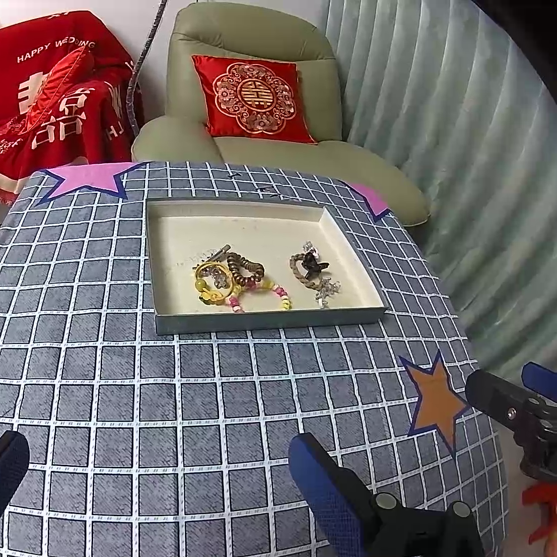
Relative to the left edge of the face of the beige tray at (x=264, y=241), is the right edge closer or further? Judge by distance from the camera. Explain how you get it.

Normal (right, down, forward): [0.30, -0.68, -0.66]
Result: Further.

